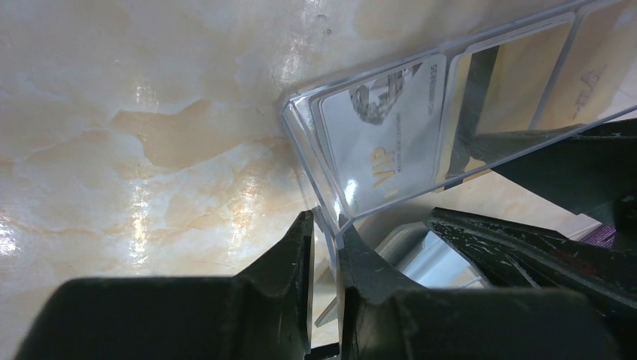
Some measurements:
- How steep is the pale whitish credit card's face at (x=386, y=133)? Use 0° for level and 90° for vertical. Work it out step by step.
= Normal (right, down, forward): [0.33, 0.64, -0.69]
Up: [0.34, 0.67, -0.66]
Result: 2 degrees
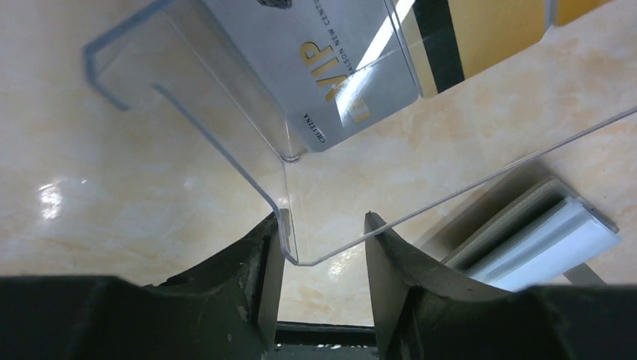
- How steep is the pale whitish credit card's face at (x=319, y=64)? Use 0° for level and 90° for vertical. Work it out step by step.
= Normal (right, down, forward): [0.09, 0.67, -0.73]
Up: [0.17, 0.65, -0.74]
Result: 5 degrees
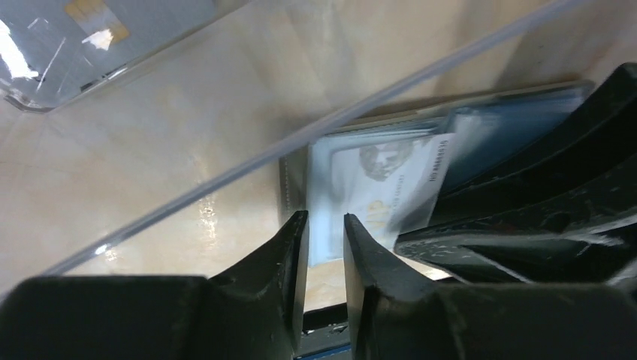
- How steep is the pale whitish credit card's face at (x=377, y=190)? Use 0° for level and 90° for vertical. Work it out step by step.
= Normal (right, down, forward): [0.20, 0.64, -0.74]
Up: [0.30, 0.68, -0.67]
Result: 7 degrees
